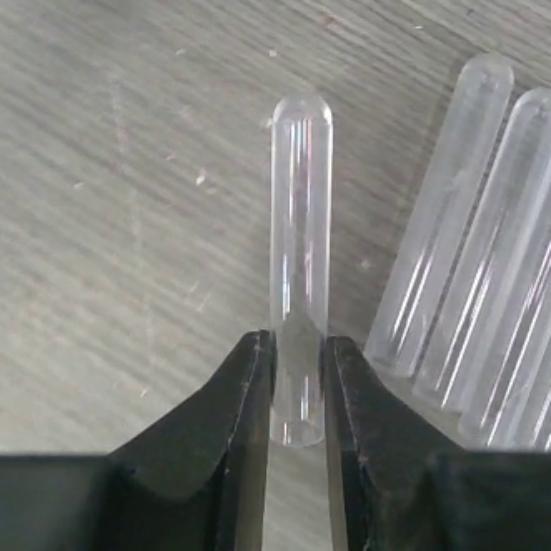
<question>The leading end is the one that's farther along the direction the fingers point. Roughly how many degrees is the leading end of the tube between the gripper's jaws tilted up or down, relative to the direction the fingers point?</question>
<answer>42 degrees up</answer>
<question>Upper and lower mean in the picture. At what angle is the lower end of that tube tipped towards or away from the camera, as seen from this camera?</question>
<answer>2 degrees away</answer>
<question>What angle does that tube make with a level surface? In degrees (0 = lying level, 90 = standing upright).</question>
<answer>3 degrees</answer>
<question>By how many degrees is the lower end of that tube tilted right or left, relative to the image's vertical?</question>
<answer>1 degree left</answer>
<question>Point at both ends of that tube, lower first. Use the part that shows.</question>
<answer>(295, 445) and (303, 95)</answer>
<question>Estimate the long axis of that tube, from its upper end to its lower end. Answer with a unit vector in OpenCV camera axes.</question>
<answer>x=-0.02, y=1.00, z=0.04</answer>
